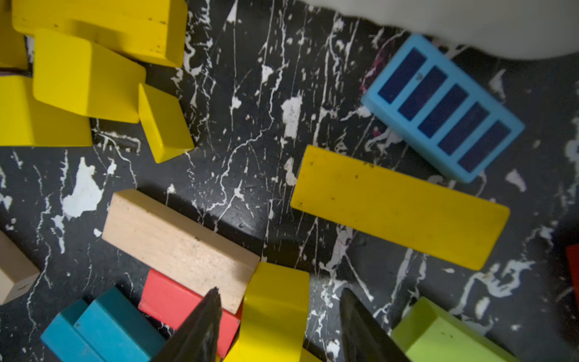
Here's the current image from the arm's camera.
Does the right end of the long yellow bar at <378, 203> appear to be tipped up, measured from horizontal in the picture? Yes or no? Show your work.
Ends: right <498, 243>; left <297, 176>
Result: No.
